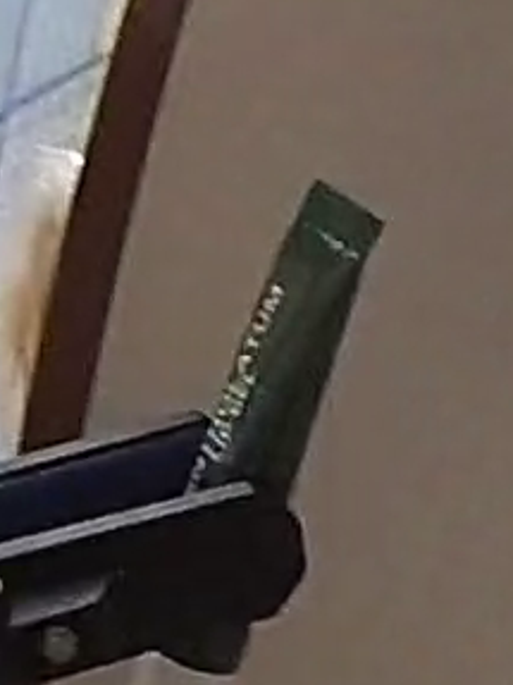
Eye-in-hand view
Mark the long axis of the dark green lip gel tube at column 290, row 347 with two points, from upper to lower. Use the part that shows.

column 348, row 192 and column 237, row 505

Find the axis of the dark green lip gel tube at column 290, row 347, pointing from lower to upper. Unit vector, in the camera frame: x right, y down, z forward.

[0.36, -0.93, -0.03]

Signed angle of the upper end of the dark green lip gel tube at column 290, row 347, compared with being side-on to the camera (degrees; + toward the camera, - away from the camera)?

1

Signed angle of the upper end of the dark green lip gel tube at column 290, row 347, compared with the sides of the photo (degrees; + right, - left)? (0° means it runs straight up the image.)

20

